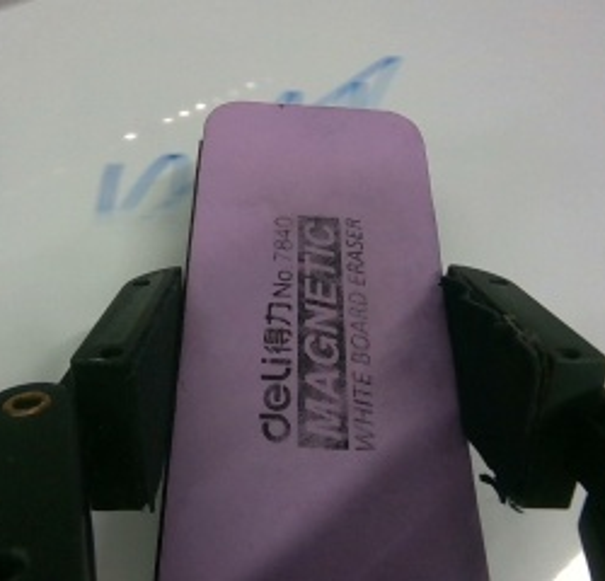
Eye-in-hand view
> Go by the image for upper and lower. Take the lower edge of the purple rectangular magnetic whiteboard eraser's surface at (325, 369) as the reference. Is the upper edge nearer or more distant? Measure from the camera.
More distant
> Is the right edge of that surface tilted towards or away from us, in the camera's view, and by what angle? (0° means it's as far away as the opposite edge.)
Away by 11 degrees
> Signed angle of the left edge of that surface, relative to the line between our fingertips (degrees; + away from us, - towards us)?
-4
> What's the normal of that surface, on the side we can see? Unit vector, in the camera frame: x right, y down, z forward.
[0.13, -0.45, -0.88]
